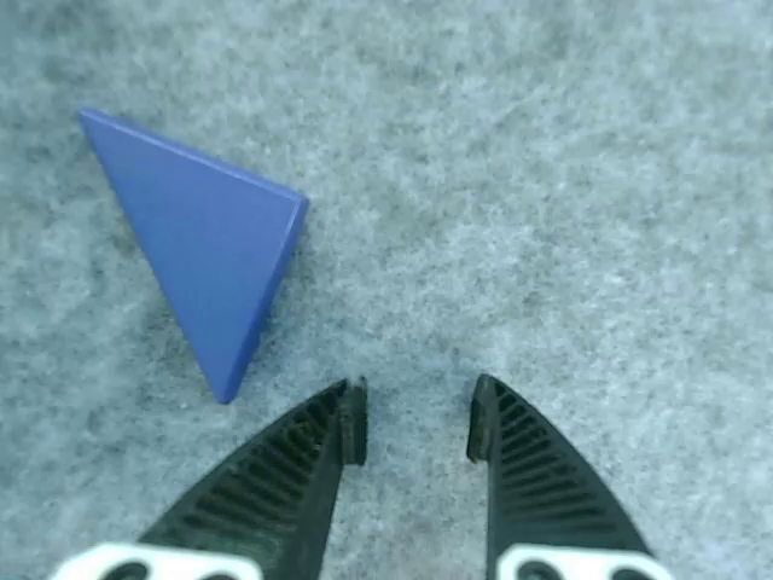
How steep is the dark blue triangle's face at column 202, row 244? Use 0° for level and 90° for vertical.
2°
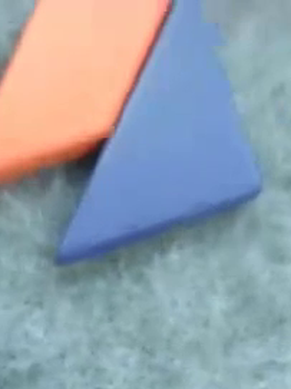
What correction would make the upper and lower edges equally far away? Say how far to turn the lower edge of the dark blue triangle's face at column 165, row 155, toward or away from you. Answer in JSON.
{"turn": "away", "degrees": 21}
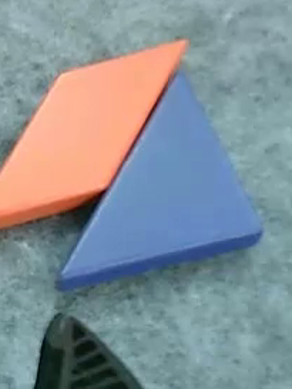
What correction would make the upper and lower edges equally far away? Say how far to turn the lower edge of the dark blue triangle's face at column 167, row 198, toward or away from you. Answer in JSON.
{"turn": "away", "degrees": 25}
